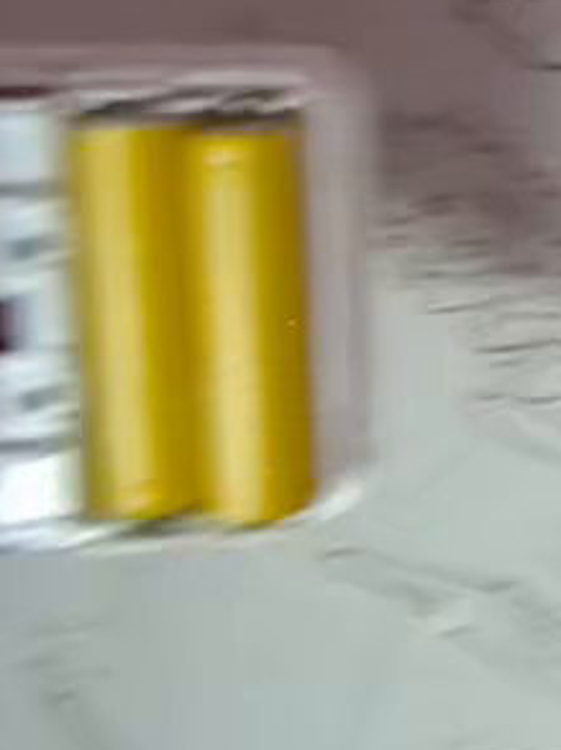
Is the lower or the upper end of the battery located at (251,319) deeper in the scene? the lower end
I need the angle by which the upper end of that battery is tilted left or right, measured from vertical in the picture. 3 deg left
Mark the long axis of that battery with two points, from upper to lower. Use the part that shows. (242,117) and (261,526)
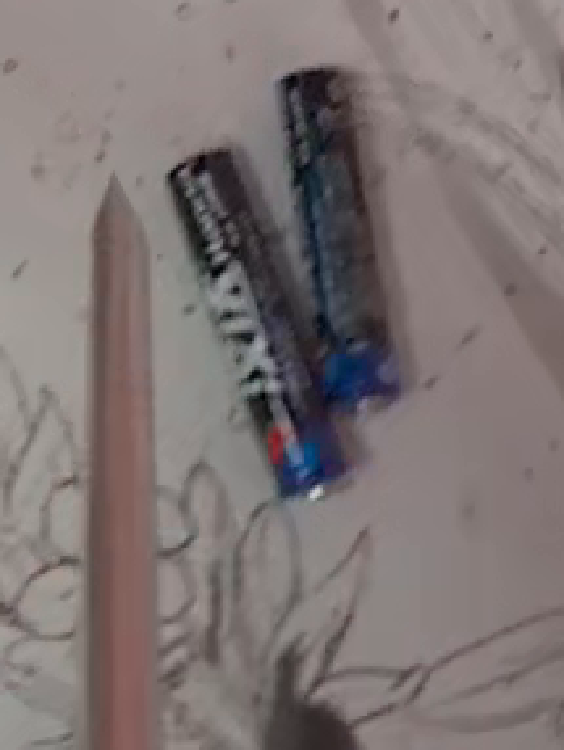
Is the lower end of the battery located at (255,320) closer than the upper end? yes
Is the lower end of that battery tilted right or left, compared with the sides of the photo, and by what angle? 19 deg right
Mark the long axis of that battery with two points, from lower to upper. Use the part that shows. (315,495) and (199,154)
